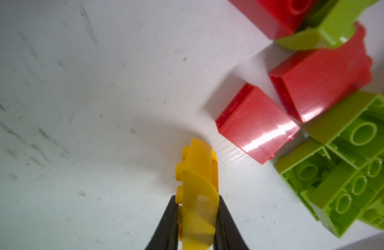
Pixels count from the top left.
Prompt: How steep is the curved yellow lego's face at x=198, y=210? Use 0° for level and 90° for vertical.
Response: 5°

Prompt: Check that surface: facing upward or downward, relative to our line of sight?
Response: down

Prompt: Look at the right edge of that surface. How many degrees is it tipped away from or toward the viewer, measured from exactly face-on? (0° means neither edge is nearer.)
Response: toward by 5°

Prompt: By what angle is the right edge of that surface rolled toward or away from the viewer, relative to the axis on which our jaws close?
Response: toward by 4°

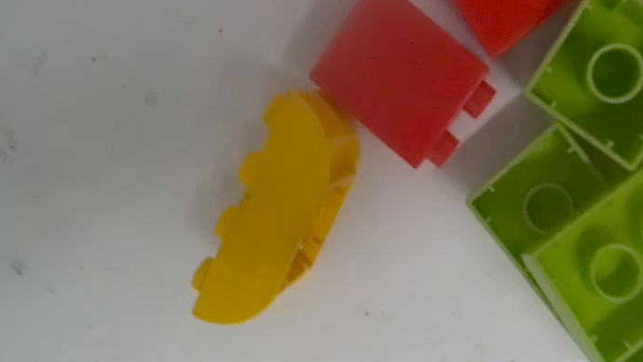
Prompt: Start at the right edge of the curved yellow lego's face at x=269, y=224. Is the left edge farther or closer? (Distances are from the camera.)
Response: farther

